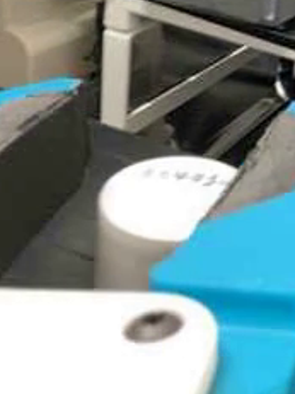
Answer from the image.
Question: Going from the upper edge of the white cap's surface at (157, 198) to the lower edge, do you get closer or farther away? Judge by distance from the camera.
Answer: Closer

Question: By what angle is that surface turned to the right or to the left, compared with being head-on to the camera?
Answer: Right by 4°

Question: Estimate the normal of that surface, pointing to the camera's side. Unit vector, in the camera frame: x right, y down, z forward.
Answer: [0.03, -0.81, -0.58]

